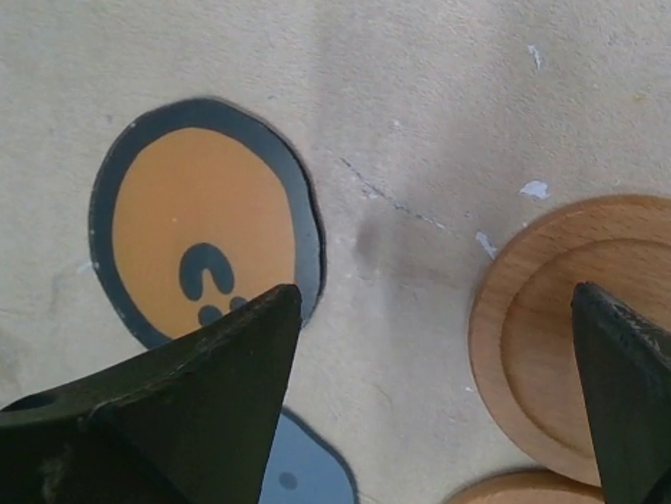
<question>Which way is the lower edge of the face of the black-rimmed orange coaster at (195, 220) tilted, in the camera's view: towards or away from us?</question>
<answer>away</answer>
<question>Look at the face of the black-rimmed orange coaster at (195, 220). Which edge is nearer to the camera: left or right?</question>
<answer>right</answer>
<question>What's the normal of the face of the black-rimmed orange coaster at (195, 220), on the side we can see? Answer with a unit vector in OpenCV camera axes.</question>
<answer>[-0.38, 0.29, -0.88]</answer>
